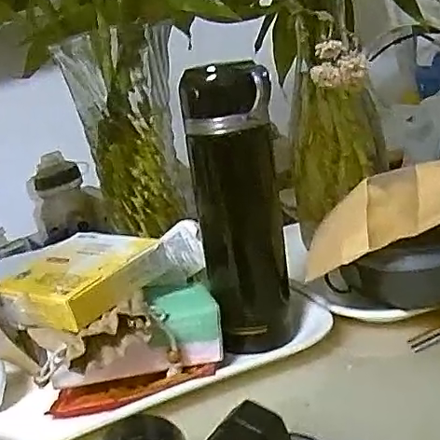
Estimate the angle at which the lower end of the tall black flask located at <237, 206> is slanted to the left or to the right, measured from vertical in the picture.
right by 10 degrees

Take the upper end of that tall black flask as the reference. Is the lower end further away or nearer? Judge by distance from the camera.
further away

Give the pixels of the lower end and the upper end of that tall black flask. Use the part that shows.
<263, 351> and <212, 64>

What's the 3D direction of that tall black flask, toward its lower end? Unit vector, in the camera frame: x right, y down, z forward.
x=0.19, y=0.95, z=0.25

